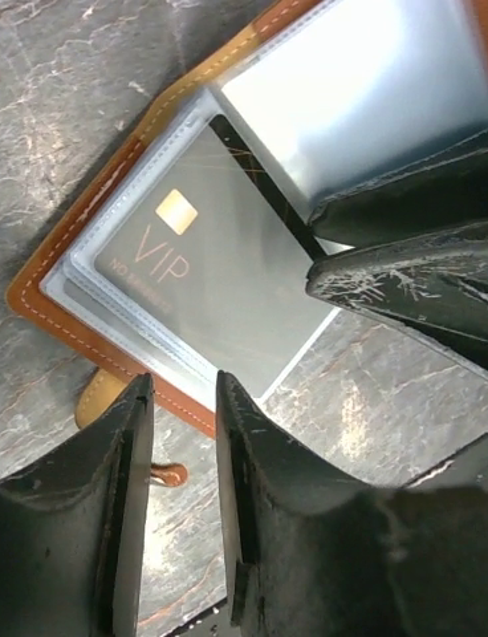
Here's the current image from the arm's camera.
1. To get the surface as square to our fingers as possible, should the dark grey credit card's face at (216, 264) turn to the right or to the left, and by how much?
turn it 29 deg left
